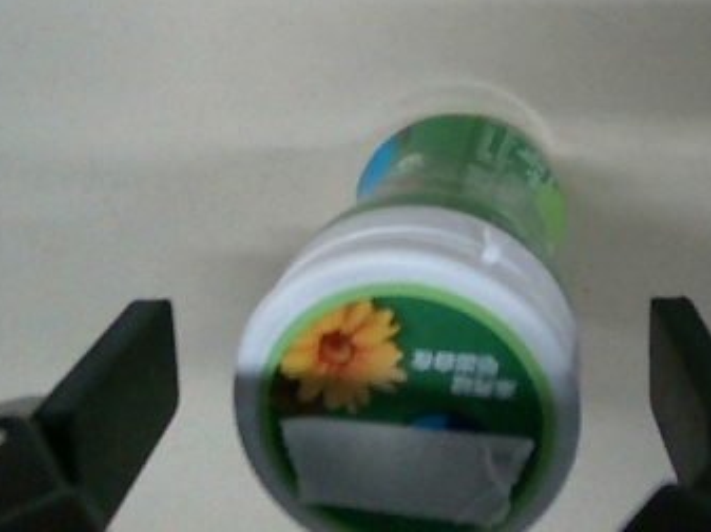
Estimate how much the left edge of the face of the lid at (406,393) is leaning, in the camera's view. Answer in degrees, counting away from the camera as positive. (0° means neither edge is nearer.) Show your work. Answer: Normal (right, down, forward): [-0.22, 0.39, -0.89]
Result: 11
